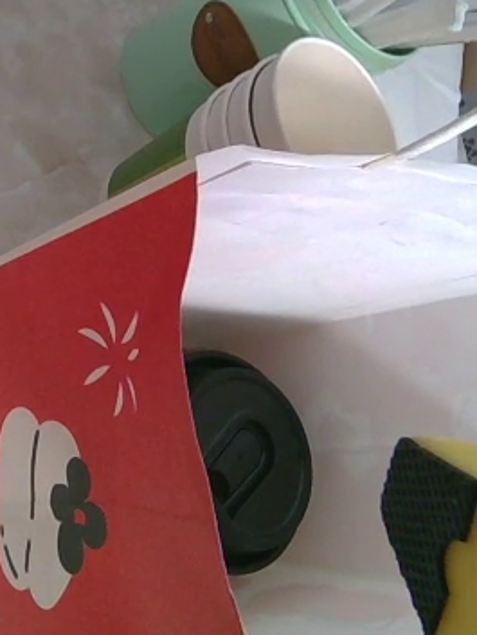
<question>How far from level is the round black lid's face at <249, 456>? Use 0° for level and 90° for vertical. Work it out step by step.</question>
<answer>Normal (right, down, forward): (0.67, -0.16, -0.72)
Up: (0.71, -0.16, -0.68)
Result: 4°</answer>
